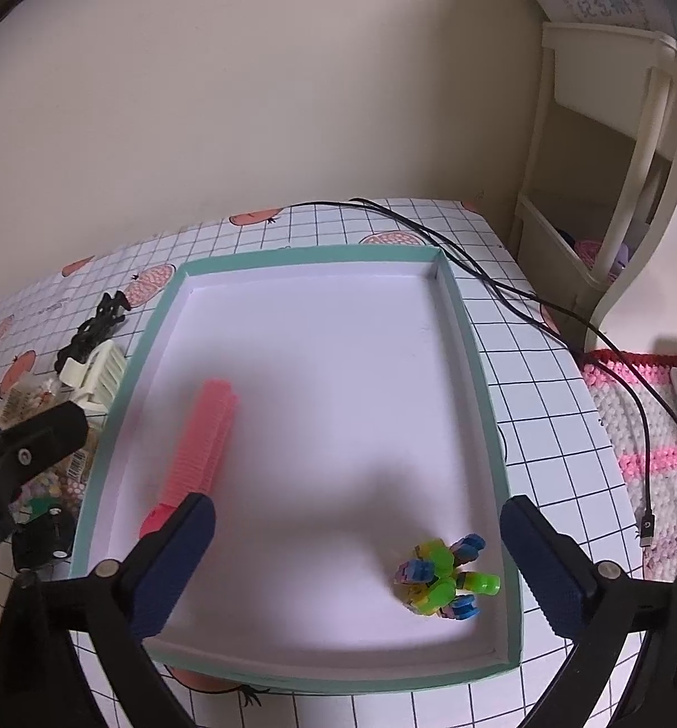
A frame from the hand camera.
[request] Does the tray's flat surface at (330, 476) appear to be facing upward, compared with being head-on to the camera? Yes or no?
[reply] Yes
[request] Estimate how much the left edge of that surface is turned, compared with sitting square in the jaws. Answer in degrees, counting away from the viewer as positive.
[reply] 2
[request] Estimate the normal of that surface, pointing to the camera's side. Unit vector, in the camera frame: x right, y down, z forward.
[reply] [-0.07, -0.62, -0.78]
